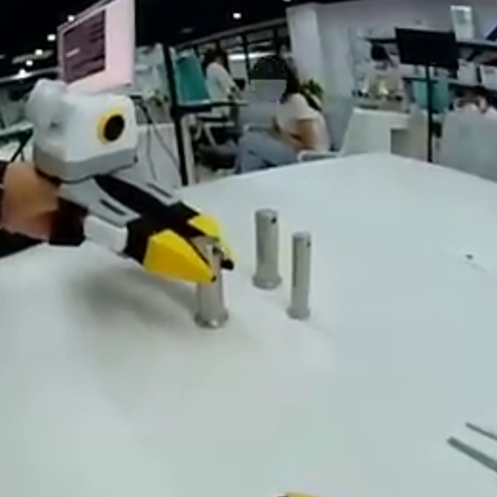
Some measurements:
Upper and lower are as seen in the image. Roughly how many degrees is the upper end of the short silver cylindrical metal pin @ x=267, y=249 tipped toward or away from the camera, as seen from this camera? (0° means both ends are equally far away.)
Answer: 21° toward
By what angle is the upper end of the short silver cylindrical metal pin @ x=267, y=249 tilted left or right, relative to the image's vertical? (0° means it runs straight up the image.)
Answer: 0°
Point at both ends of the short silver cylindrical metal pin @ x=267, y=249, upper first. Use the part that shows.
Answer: x=267, y=209 and x=266, y=289
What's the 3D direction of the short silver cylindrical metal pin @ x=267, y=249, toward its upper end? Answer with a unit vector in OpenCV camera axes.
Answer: [0.00, -0.94, -0.35]
